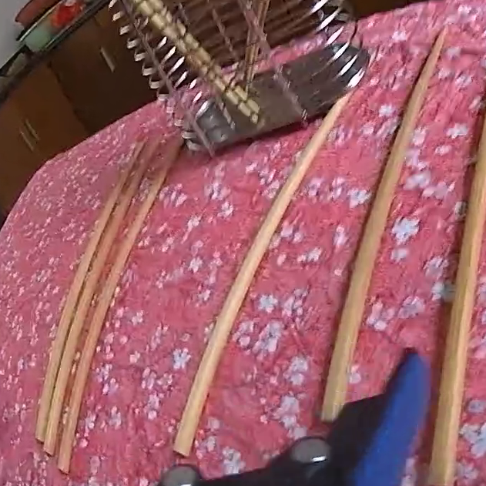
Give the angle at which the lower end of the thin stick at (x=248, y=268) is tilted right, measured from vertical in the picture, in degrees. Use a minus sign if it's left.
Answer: -25
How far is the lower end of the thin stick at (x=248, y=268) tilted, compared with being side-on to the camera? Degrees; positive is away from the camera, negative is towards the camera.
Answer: -29
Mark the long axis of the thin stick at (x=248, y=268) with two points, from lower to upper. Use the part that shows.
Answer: (x=179, y=454) and (x=345, y=94)
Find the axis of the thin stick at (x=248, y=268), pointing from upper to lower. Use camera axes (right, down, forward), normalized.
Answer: x=-0.43, y=0.79, z=-0.44
